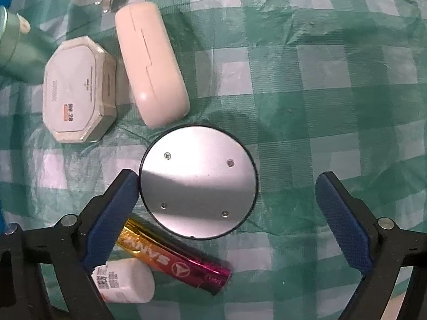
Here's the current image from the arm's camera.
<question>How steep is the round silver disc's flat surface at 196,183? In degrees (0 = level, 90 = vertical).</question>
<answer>1°</answer>
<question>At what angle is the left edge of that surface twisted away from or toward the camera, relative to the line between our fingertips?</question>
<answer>0°</answer>
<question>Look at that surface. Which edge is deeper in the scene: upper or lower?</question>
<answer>the lower edge</answer>
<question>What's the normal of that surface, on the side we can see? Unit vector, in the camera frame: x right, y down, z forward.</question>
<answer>(-0.05, 0.10, -0.99)</answer>
